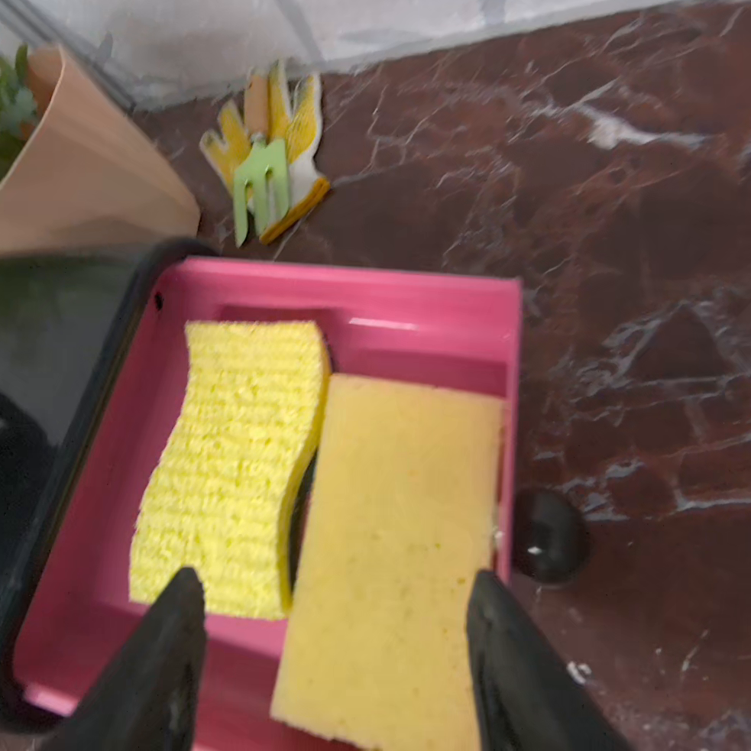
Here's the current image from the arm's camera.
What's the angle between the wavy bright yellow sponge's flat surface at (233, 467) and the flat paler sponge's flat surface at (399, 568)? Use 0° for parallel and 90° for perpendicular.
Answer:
1°
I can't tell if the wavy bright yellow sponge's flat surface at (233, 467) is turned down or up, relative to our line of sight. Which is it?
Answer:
up
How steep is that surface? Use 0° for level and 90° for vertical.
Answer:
18°
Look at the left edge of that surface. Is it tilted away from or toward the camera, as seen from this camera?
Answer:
away
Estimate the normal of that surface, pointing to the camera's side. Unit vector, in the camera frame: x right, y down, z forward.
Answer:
(-0.16, -0.28, -0.95)
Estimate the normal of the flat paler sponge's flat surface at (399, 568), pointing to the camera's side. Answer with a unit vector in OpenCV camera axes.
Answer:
(-0.16, -0.27, -0.95)
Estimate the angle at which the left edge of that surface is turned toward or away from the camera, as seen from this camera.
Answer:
away by 7°
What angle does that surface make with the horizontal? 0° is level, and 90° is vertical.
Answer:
18°
